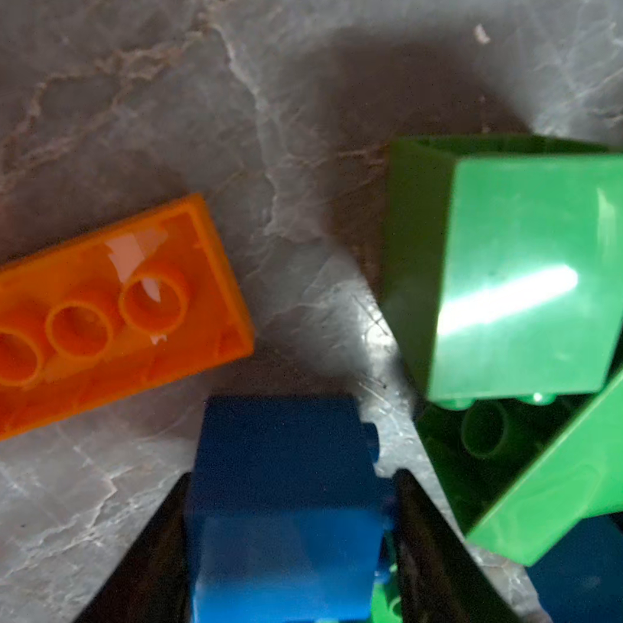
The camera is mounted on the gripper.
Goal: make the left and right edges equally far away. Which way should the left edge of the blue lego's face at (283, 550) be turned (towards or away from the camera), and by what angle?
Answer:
turn it away from the camera by 6°
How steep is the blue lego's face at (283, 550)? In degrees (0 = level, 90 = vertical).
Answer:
6°
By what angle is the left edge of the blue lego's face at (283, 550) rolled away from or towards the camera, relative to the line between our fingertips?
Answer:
towards by 4°
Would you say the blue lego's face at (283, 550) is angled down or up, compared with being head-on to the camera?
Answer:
down
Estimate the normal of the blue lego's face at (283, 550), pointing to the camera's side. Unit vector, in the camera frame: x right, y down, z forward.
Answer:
[0.12, 0.37, -0.92]
